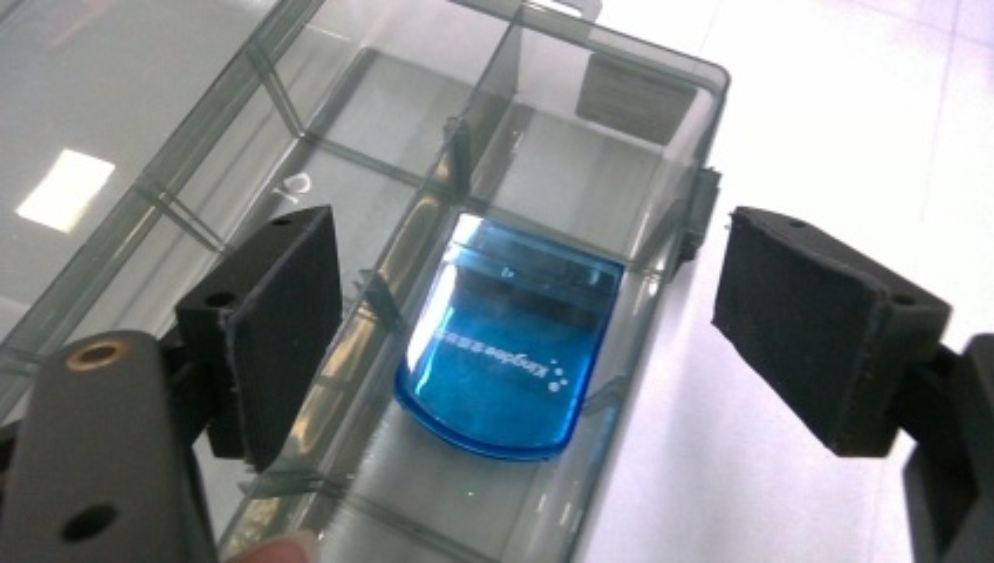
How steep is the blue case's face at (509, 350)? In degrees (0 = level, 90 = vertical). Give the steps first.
Normal (right, down, forward): (0.02, -0.43, -0.90)
Up: (0.04, -0.36, -0.93)
Result: 4 deg.
